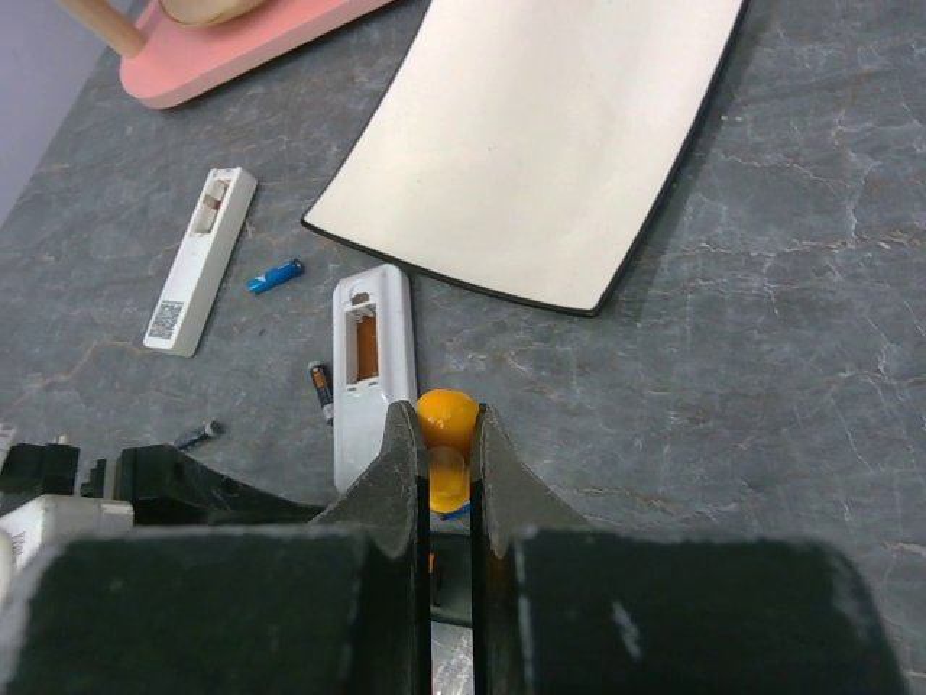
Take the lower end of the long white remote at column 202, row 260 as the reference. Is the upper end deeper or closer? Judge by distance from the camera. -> Deeper.
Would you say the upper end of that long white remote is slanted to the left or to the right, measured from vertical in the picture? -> Right.
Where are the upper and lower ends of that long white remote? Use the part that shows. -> column 239, row 167 and column 165, row 353
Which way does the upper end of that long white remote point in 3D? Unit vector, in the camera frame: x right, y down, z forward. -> x=0.22, y=-0.93, z=0.29
